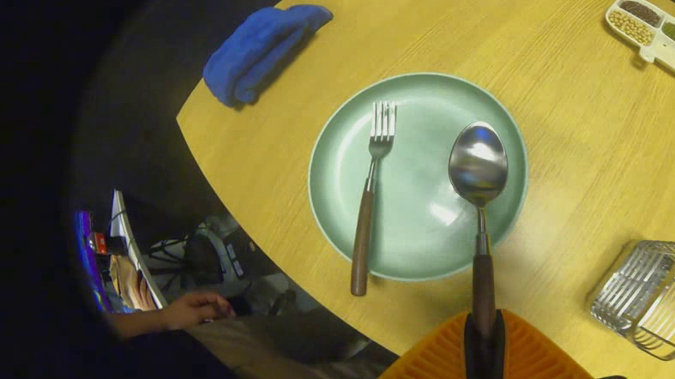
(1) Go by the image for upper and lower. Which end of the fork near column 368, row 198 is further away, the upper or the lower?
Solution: The upper end
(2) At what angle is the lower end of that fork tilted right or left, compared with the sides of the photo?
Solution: Left by 10 deg
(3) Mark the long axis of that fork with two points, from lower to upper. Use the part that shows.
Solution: column 357, row 295 and column 391, row 102
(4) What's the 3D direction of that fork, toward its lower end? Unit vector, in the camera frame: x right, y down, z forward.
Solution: x=-0.19, y=0.91, z=-0.38
